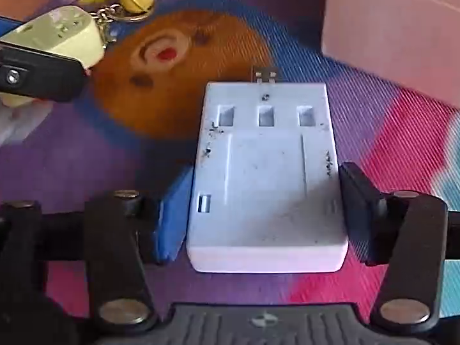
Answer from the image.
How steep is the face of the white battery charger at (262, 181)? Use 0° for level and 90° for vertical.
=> 8°.
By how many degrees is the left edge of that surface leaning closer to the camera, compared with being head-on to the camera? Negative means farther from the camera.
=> -3
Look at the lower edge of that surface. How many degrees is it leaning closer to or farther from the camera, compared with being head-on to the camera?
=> 39° closer.
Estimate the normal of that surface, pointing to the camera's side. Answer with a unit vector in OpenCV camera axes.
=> x=-0.09, y=-0.64, z=-0.76
